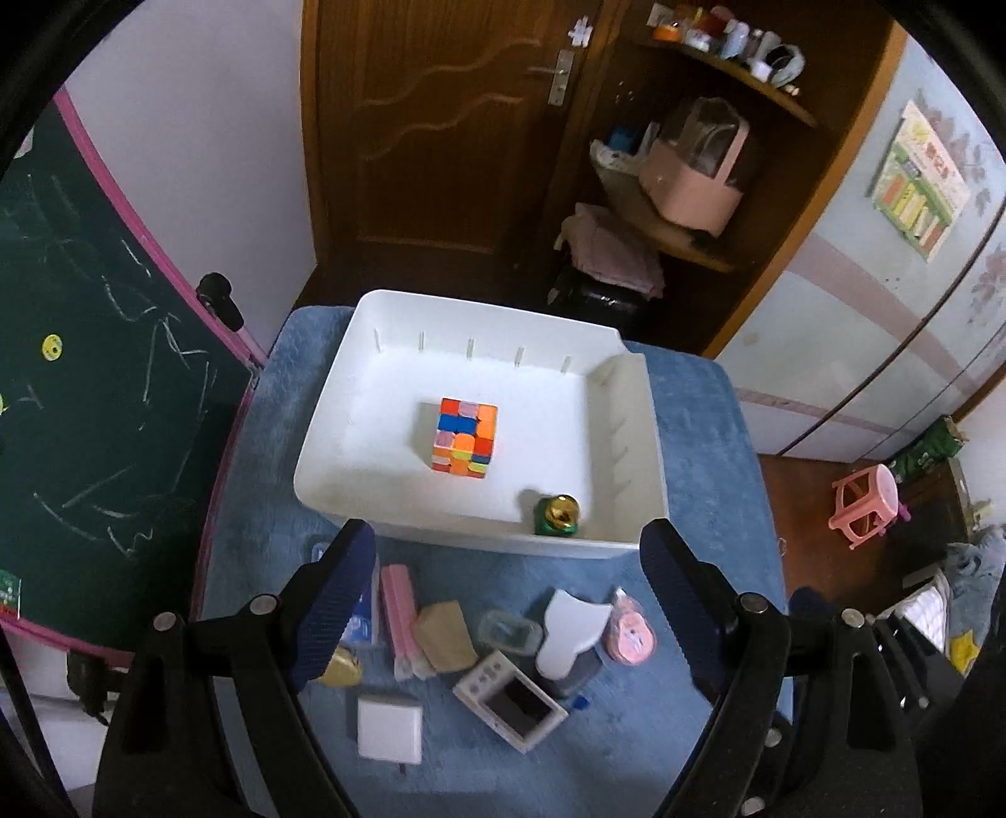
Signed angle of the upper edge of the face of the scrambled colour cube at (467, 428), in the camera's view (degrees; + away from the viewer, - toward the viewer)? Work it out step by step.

Normal (right, down, forward): x=0.18, y=-0.54, z=-0.82
Result: 30

